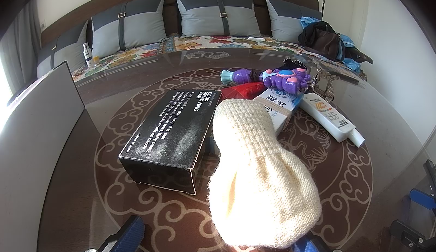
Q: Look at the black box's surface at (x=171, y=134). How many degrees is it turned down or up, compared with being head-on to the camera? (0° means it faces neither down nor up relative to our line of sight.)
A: 49° up
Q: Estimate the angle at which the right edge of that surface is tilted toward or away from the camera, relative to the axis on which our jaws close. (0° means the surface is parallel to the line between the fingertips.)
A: 1° toward
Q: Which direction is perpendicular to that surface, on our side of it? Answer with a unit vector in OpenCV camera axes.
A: [0.02, -0.77, -0.63]
